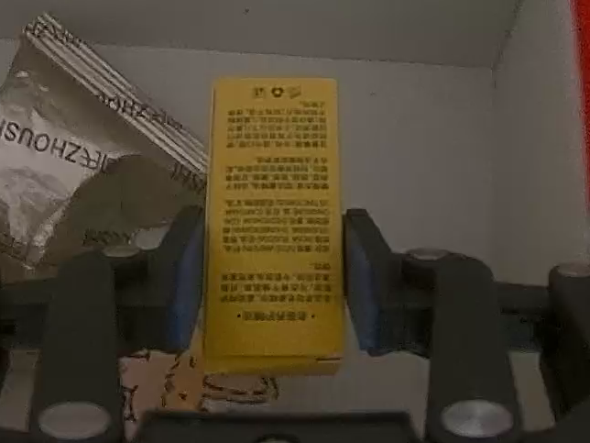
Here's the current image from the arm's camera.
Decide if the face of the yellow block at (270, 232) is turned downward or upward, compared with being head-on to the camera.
upward
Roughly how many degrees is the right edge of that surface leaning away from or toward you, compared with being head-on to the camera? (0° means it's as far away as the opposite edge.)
2 degrees toward me
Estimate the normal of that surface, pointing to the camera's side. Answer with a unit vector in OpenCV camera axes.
(-0.01, -0.31, -0.95)
